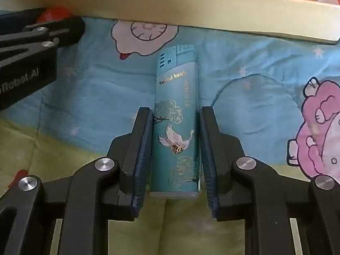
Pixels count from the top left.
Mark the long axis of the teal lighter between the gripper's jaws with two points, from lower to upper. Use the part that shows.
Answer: <174, 197> and <178, 44>
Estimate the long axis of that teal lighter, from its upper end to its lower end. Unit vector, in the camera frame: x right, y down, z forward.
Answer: (-0.04, 0.93, -0.36)
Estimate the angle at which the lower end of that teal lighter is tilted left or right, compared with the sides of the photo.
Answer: Left by 2°
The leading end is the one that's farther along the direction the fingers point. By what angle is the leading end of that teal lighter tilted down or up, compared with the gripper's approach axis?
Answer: Up by 36°
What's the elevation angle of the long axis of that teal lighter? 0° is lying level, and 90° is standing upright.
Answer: 1°
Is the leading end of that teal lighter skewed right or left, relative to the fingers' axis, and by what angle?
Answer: Right by 1°
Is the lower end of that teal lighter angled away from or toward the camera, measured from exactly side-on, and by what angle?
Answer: Toward by 25°
